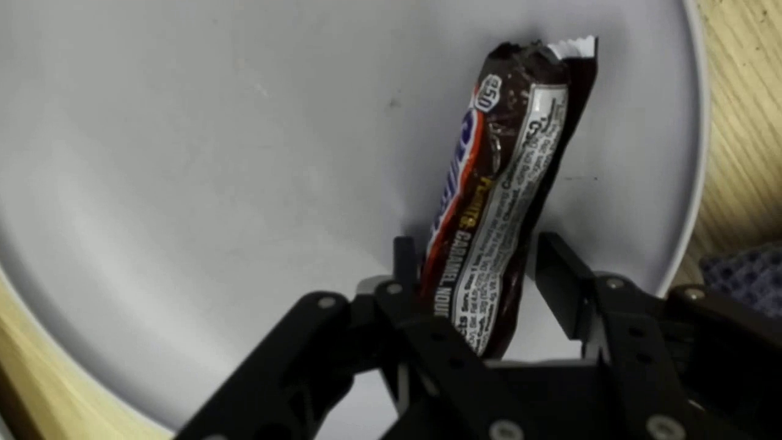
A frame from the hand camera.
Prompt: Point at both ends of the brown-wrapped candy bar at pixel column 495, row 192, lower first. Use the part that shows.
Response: column 449, row 344 and column 545, row 27

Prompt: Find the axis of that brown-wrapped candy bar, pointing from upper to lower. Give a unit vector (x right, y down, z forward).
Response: (-0.20, 0.90, 0.38)

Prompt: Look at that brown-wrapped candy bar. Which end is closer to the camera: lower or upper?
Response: Upper.

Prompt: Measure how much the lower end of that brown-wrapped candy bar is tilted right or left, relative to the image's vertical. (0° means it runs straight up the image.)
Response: 17° left.

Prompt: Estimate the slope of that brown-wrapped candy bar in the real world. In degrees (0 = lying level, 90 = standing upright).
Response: 2°.

